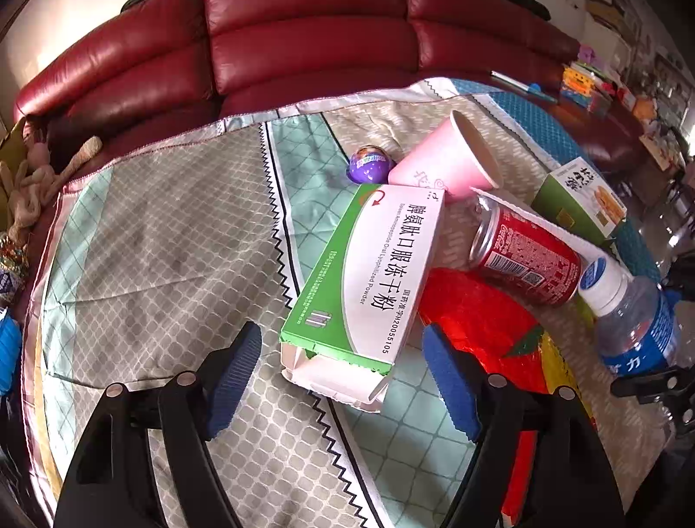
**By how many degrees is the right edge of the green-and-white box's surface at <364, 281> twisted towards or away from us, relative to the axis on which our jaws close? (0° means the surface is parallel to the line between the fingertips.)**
towards by 20°

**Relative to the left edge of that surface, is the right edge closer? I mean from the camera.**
yes

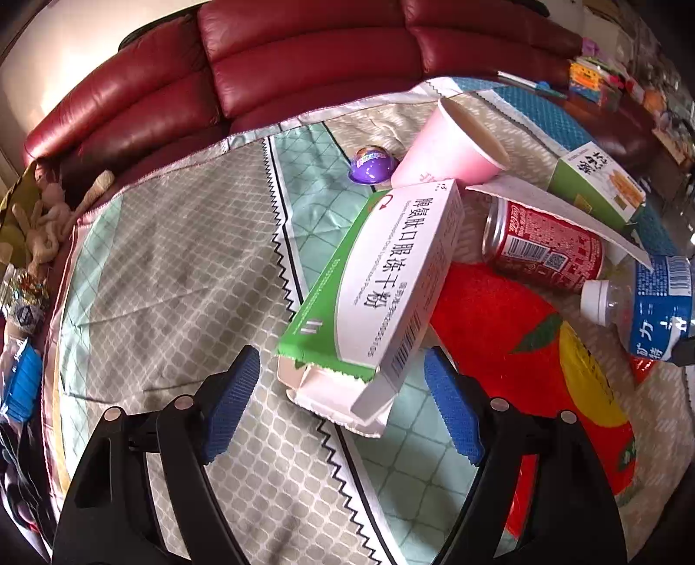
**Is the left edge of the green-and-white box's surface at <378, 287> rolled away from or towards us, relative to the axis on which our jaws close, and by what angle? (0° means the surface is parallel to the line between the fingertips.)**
away by 30°

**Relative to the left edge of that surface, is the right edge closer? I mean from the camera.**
yes

